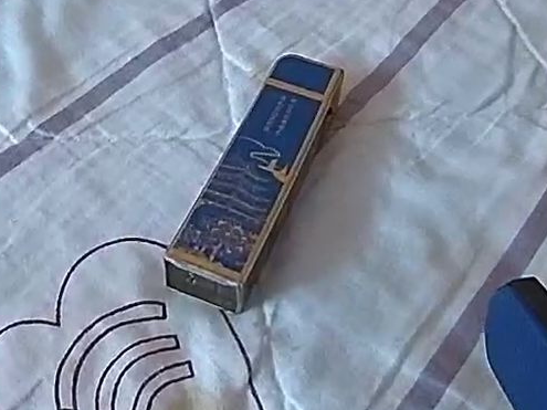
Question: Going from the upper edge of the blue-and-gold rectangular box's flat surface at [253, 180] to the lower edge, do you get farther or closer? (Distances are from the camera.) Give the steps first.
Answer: Normal (right, down, forward): x=0.07, y=-0.58, z=-0.81
Result: Closer.

